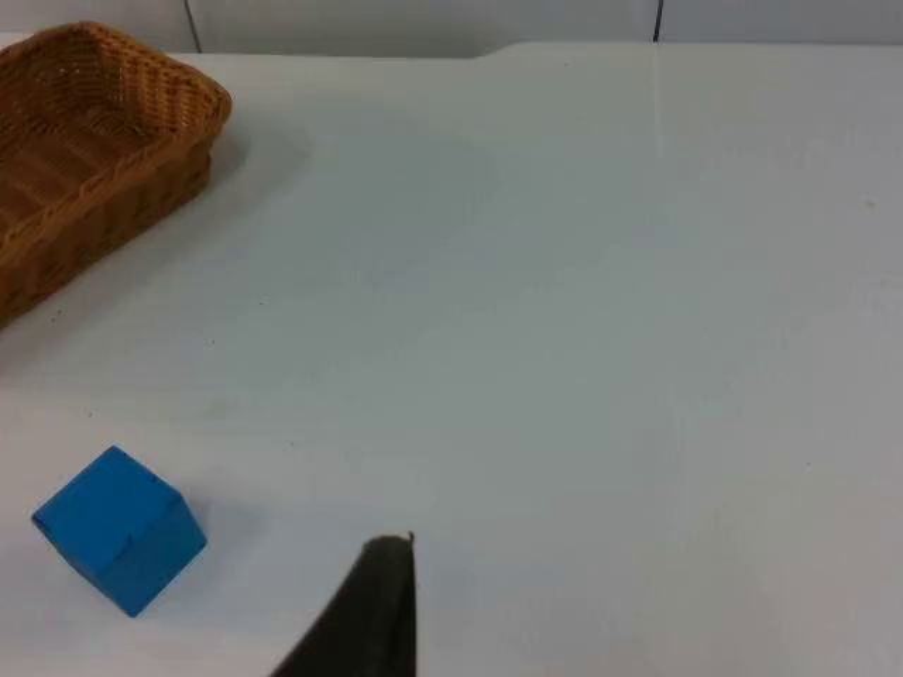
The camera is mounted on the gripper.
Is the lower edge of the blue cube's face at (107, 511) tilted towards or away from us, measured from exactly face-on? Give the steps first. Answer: Normal (right, down, forward): [-0.03, -0.65, -0.76]
Result: towards
